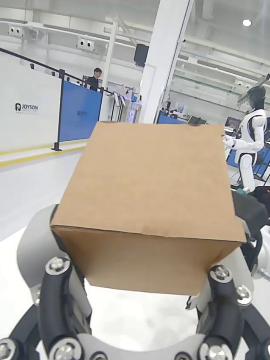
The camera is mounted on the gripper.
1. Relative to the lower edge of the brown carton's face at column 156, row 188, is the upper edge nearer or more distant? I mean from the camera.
more distant
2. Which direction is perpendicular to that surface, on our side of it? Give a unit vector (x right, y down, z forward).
(-0.03, -0.73, -0.68)
